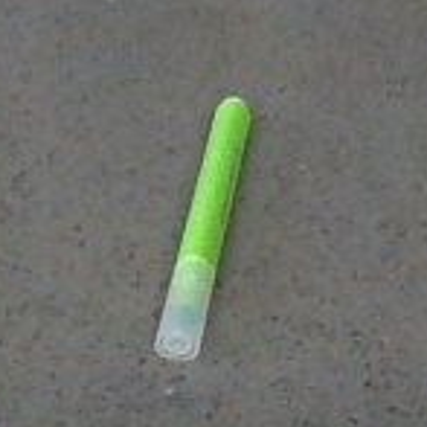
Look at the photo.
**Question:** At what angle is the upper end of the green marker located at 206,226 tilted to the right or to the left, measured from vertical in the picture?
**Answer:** right by 13 deg

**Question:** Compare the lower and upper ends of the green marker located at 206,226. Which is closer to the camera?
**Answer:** lower

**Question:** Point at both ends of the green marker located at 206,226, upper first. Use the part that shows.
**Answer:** 237,98 and 174,360

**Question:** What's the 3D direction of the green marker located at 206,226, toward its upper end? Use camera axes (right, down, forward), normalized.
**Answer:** (0.16, -0.68, 0.71)

